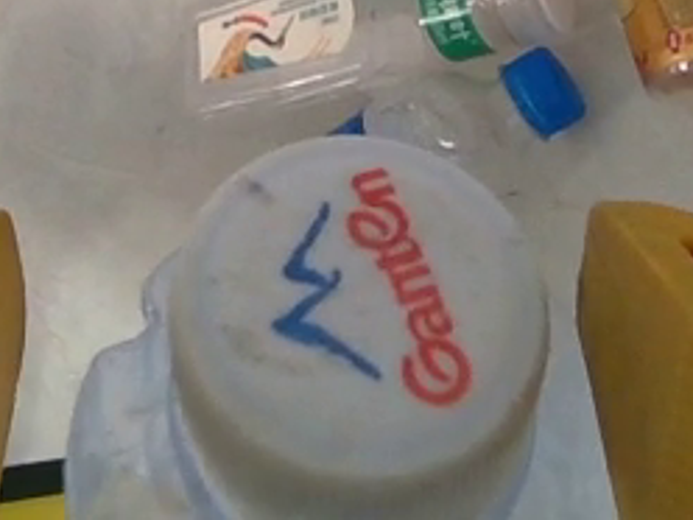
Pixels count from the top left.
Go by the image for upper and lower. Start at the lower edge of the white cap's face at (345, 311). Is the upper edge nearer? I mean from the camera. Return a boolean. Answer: false
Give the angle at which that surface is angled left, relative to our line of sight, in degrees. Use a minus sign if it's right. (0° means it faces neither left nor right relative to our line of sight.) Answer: 2
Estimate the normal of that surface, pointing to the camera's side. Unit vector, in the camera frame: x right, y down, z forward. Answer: x=-0.03, y=-0.54, z=-0.84
